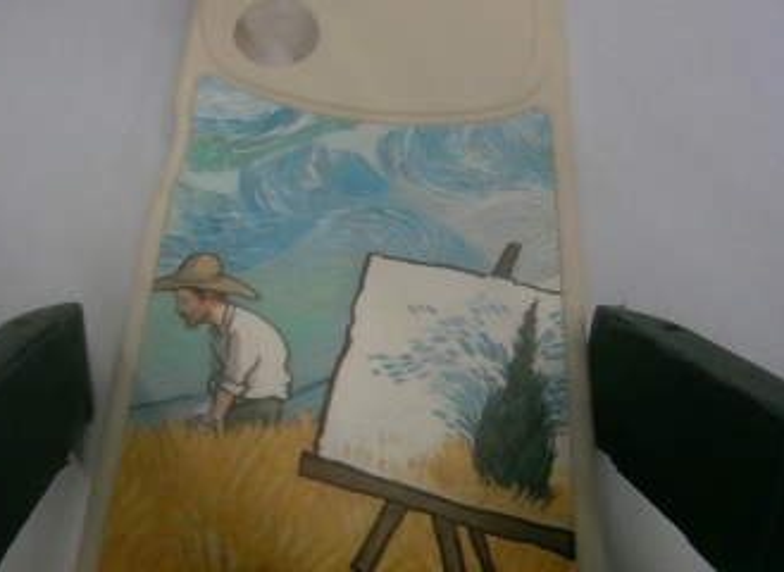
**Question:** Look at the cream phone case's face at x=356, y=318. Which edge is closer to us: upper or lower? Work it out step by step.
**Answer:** Normal (right, down, forward): x=0.21, y=-0.33, z=-0.92
Result: The lower edge

